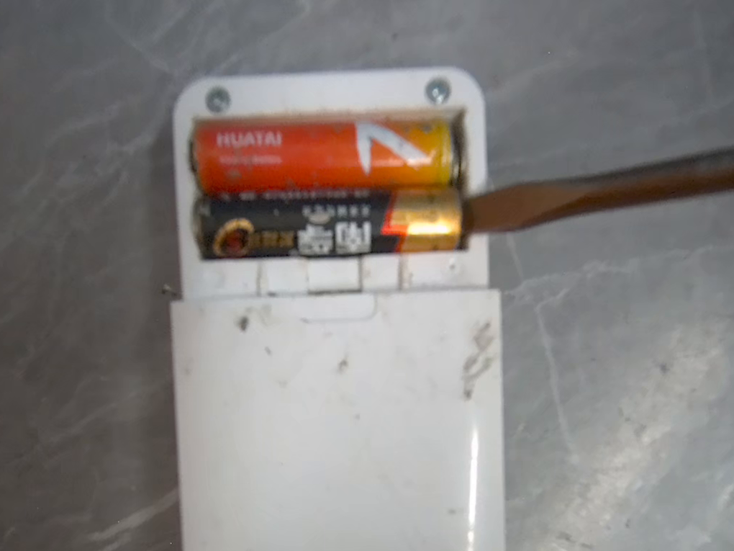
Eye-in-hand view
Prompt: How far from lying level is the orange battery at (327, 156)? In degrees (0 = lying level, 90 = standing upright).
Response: 7°

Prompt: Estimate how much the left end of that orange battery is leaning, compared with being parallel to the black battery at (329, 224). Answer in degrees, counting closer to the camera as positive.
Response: 2

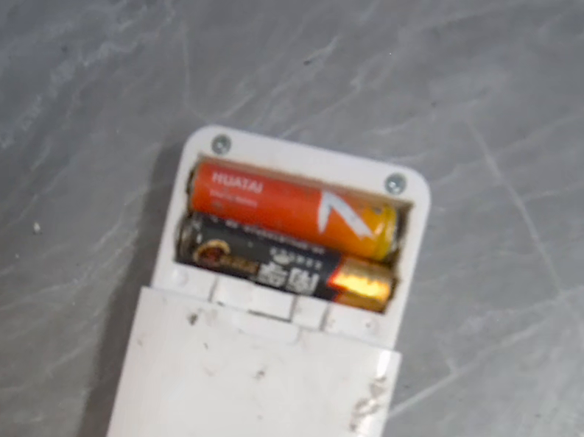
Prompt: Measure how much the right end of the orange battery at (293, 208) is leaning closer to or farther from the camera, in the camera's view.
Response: 0°

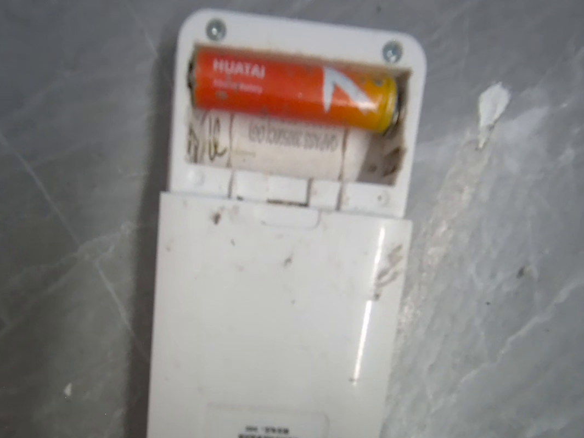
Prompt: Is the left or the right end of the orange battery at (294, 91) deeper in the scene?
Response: The right end

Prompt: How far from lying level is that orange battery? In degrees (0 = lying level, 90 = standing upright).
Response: 4°

